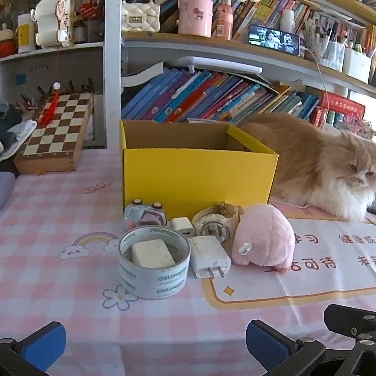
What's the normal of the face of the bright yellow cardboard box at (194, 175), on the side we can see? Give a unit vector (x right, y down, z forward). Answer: x=0.23, y=0.43, z=-0.87
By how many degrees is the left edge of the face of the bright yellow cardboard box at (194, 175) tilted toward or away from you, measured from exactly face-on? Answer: toward by 16 degrees
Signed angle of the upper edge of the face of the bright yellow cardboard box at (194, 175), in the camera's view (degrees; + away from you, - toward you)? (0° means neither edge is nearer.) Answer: -24
